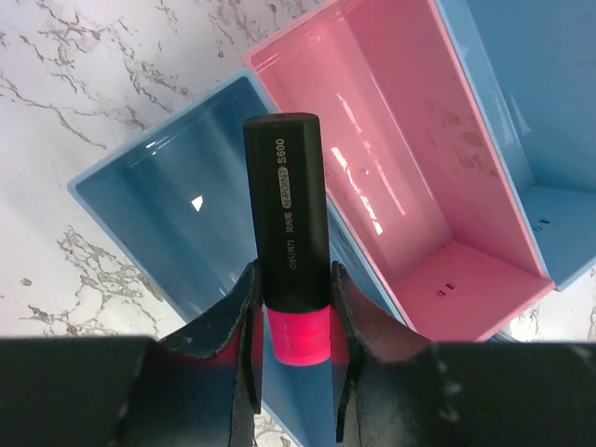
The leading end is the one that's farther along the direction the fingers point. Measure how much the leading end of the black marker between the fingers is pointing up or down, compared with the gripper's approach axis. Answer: 57 degrees up
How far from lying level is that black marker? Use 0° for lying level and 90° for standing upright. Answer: 2 degrees
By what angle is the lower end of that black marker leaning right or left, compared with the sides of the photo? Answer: 6 degrees right
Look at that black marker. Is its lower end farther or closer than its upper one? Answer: farther
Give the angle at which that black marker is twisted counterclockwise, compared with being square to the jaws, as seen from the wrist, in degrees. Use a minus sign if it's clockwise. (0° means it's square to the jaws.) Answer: 6
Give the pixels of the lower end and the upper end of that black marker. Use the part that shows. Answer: 304,365 and 278,114
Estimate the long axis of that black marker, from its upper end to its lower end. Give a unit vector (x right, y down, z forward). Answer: x=0.09, y=0.95, z=0.29
